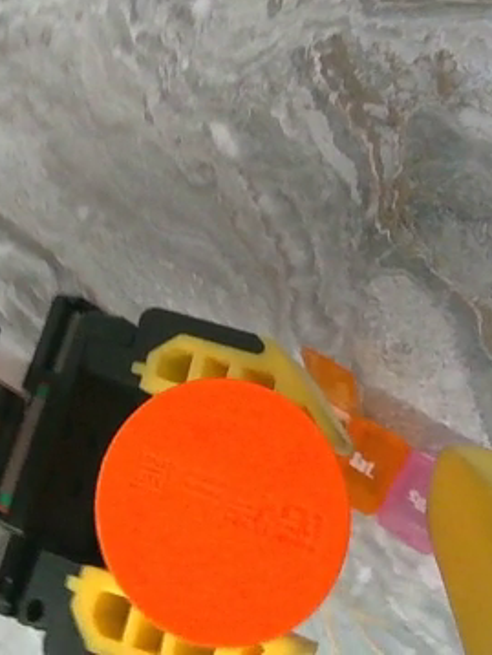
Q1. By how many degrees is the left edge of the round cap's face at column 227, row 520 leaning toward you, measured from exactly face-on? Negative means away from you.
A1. -1

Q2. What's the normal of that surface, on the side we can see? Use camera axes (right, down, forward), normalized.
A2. (0.01, -0.24, -0.97)

